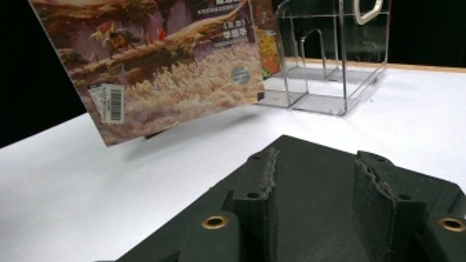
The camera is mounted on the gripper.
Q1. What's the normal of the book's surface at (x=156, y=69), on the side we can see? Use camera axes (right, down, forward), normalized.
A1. (0.32, 0.30, -0.90)

